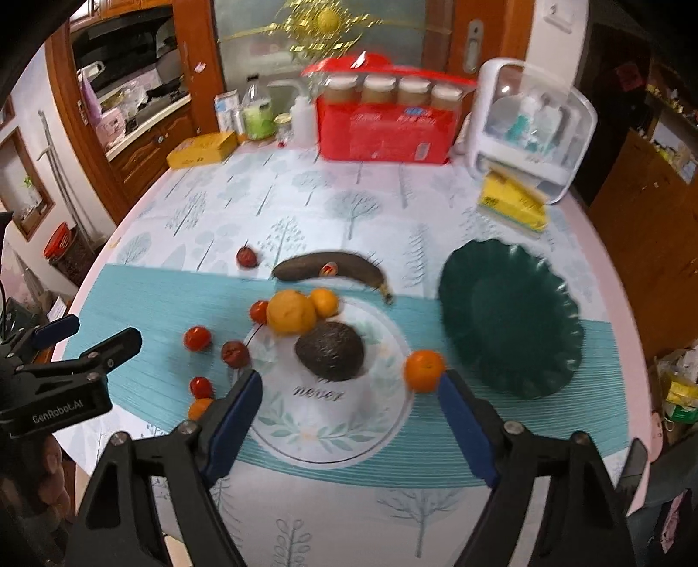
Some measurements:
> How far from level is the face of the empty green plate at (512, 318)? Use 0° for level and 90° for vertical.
2 degrees
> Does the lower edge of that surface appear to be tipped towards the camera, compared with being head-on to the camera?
yes
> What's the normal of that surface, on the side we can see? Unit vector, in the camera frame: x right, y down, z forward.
x=-0.03, y=-0.57, z=-0.82
